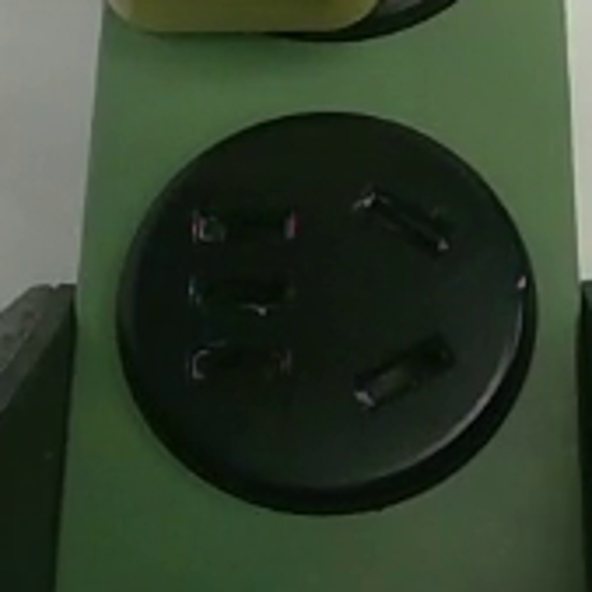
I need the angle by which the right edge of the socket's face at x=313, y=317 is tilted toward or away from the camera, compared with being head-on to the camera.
toward the camera by 4°
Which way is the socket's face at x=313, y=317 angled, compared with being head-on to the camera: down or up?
up
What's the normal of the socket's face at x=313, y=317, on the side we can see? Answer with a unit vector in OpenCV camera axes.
[-0.07, -0.35, -0.94]
